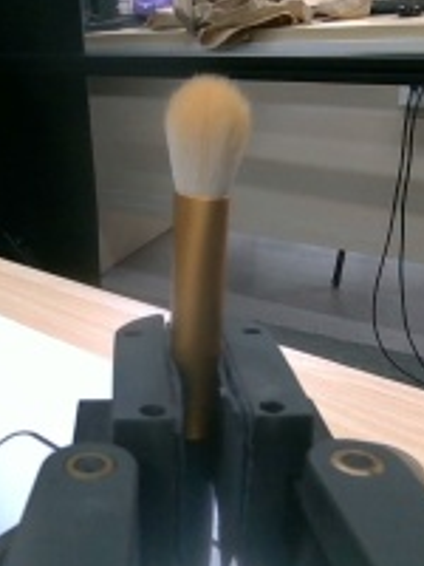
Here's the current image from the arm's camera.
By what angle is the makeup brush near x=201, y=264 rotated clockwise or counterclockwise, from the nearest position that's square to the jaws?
0 degrees

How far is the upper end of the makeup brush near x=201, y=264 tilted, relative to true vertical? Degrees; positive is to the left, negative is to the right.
-3

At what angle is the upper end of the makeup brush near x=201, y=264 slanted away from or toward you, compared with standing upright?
13 degrees away from me

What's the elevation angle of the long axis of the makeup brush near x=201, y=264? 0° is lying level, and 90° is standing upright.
77 degrees

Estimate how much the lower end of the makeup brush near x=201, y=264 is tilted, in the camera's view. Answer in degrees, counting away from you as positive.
13

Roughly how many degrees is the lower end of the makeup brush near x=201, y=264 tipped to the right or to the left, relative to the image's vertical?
3 degrees to the left

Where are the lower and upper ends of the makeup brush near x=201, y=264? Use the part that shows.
x=192, y=440 and x=209, y=77

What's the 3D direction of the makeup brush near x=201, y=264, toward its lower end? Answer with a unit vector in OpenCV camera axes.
[-0.05, 0.97, 0.24]

